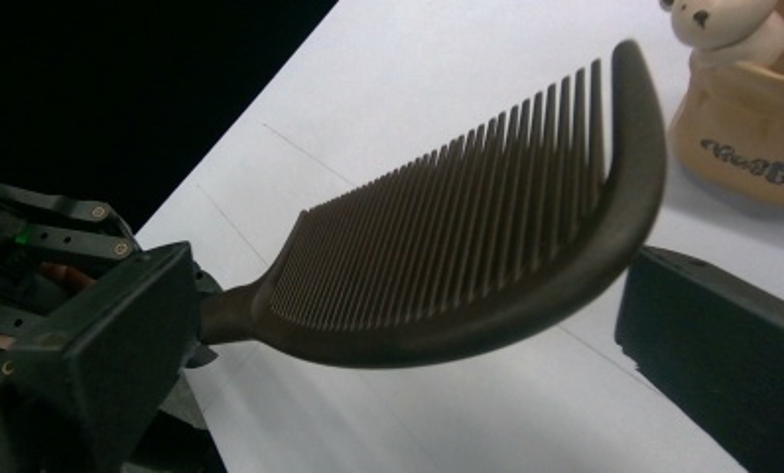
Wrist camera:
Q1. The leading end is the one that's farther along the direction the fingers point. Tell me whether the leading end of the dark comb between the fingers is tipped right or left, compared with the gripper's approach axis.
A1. Left.

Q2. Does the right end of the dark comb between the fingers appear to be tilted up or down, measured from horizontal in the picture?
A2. Up.

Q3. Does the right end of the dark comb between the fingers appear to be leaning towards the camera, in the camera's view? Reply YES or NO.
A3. YES

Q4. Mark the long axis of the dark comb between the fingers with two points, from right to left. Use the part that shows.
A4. (695, 177) and (204, 333)

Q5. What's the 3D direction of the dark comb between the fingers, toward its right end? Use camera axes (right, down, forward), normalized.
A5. x=0.70, y=-0.28, z=-0.65

